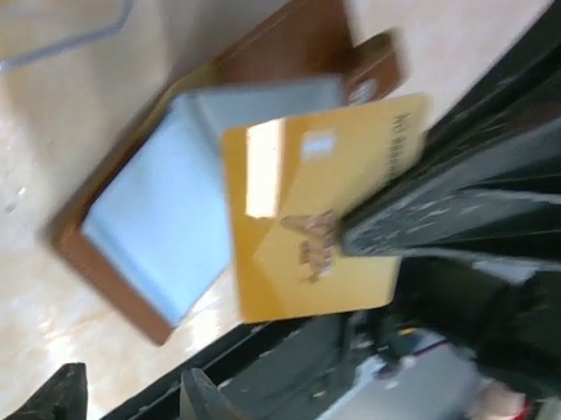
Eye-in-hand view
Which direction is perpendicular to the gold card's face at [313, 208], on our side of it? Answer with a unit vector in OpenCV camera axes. [0.15, 0.55, -0.82]
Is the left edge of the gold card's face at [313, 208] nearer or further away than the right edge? Nearer.
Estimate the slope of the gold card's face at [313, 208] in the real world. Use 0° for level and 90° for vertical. 41 degrees.
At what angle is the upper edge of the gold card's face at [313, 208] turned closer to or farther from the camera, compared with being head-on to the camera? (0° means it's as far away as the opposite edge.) 34 degrees closer to the camera.
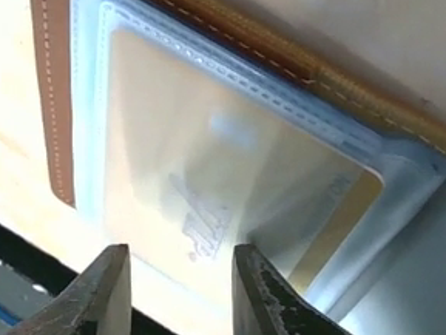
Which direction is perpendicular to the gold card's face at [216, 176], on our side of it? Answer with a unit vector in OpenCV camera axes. [-0.51, 0.67, -0.54]
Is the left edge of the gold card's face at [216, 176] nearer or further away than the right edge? Further away.
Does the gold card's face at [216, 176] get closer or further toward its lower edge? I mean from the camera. Further.
